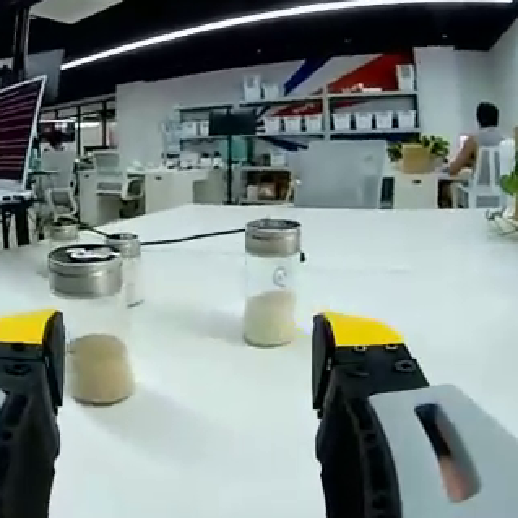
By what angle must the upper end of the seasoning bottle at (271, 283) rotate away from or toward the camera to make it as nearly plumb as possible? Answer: 0°
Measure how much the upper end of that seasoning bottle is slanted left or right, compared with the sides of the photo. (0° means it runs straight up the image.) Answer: 1° right
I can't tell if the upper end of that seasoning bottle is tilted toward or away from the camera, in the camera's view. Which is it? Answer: toward the camera
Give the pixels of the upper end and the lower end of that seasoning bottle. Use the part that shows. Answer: (272, 219) and (269, 346)
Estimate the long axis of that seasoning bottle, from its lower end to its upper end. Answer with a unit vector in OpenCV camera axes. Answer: x=-0.01, y=-0.95, z=-0.30
